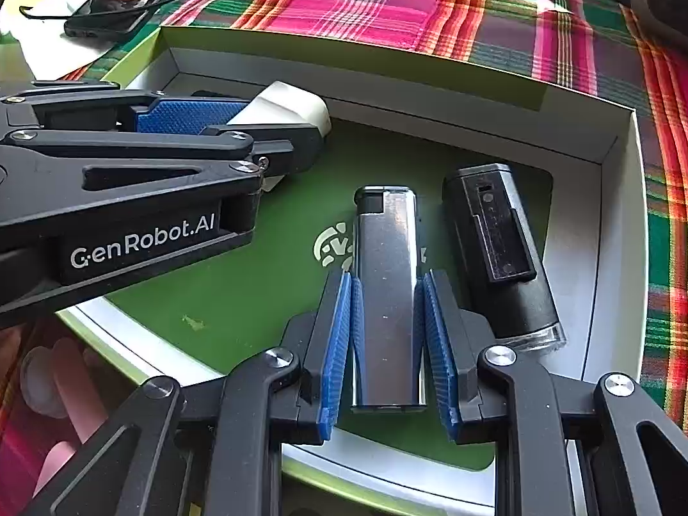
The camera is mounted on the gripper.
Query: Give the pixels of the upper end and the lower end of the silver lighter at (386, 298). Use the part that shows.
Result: (388, 186) and (385, 409)
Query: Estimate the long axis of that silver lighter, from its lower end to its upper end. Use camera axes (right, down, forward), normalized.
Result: [0.07, -0.90, 0.43]
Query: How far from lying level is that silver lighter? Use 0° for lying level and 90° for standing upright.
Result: 0°
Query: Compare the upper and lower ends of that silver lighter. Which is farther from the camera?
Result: the upper end
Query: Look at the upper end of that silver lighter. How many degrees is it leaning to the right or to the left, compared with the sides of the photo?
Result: 1° to the right
